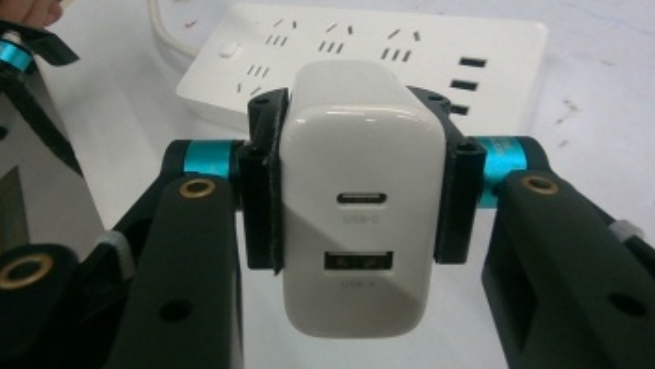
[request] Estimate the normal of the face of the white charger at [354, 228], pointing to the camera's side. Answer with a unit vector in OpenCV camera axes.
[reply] (0.01, 0.40, -0.92)
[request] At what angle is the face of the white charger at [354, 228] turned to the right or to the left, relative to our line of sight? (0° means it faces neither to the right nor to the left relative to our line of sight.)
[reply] to the right by 5 degrees
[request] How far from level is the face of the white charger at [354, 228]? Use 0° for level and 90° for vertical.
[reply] 52 degrees
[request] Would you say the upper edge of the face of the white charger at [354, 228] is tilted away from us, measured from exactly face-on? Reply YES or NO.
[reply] NO
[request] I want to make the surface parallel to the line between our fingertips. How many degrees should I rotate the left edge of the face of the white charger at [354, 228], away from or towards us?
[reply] turn it towards us by 2 degrees
